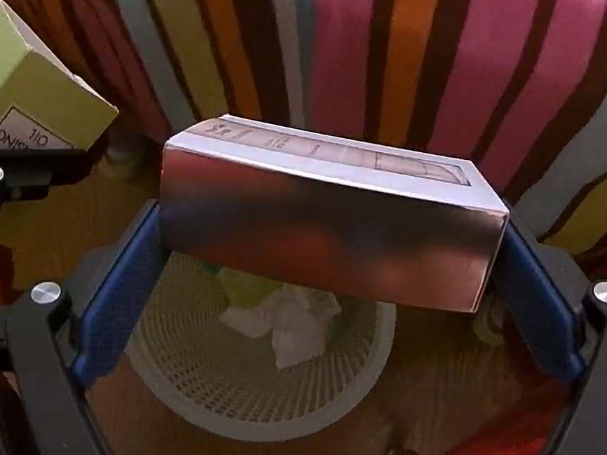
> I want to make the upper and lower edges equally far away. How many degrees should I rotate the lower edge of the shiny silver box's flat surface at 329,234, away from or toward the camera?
Turn it 23° toward the camera
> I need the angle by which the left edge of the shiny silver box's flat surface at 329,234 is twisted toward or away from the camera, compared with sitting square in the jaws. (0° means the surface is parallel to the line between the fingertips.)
6° away
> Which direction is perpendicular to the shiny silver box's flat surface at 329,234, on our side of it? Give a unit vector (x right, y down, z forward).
(-0.16, 0.38, -0.91)
